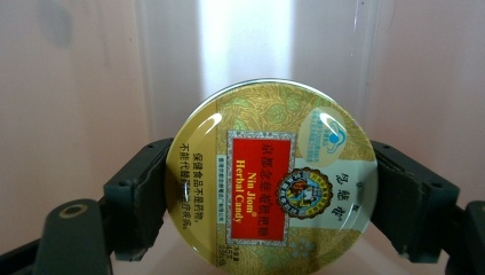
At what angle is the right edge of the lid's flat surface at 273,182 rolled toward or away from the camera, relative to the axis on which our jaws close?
toward the camera by 2 degrees
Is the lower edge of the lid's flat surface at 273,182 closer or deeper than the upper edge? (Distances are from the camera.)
deeper
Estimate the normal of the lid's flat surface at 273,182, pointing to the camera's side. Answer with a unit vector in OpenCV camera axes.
(-0.02, 0.21, -0.98)
